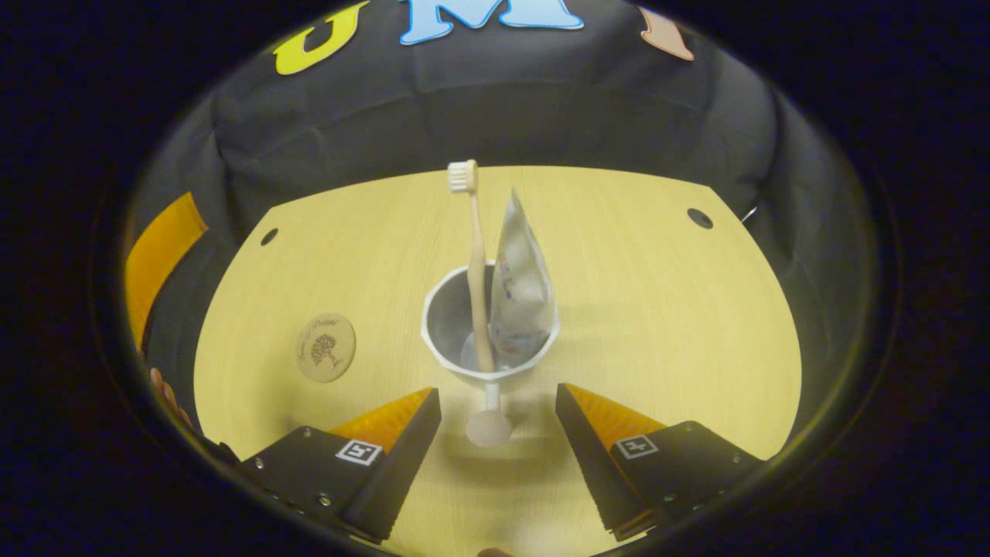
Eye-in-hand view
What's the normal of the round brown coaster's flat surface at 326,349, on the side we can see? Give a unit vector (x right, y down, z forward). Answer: x=-0.05, y=-0.57, z=-0.82
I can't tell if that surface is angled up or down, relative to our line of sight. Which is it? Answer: Up.
